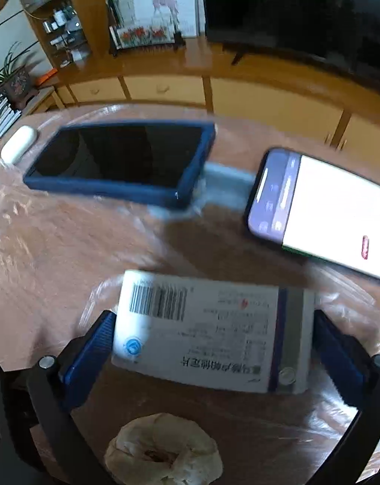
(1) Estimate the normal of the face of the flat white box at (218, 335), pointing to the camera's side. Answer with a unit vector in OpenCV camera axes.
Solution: [-0.17, -0.36, -0.92]
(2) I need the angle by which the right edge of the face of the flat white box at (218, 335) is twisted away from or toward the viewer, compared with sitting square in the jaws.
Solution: Toward the viewer by 5°.
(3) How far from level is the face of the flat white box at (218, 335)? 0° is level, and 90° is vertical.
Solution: 1°.
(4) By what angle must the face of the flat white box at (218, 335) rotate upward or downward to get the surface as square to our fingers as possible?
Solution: Turn it downward by 34°.
